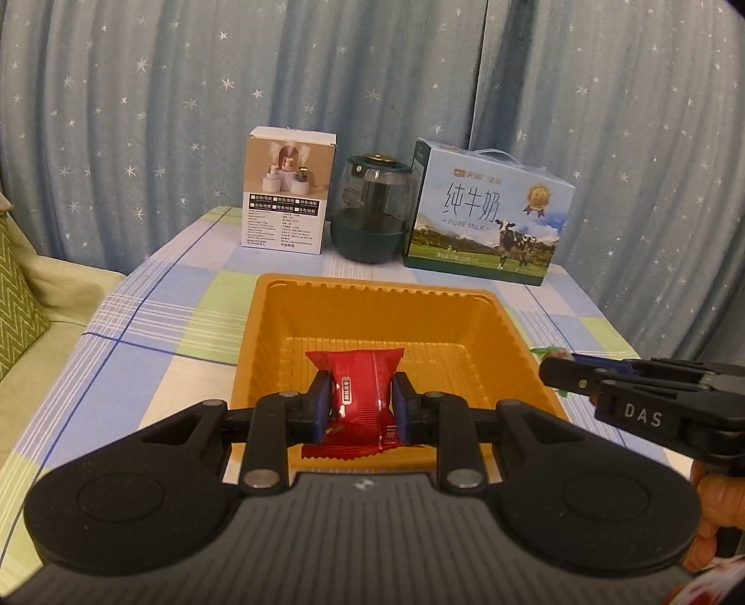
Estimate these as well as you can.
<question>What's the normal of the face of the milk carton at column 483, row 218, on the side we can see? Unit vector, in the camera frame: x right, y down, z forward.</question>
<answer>x=0.05, y=0.52, z=-0.85</answer>
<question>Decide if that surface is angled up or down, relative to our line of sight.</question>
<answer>down</answer>
